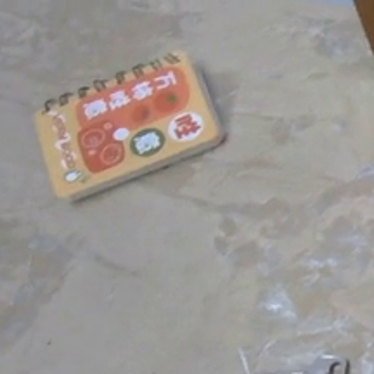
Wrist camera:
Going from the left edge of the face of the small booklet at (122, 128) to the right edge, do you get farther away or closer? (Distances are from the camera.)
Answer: closer
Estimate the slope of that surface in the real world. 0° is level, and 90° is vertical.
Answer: 3°
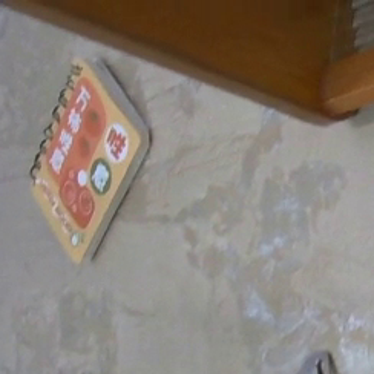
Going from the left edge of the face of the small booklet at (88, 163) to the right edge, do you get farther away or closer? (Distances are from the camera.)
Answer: closer
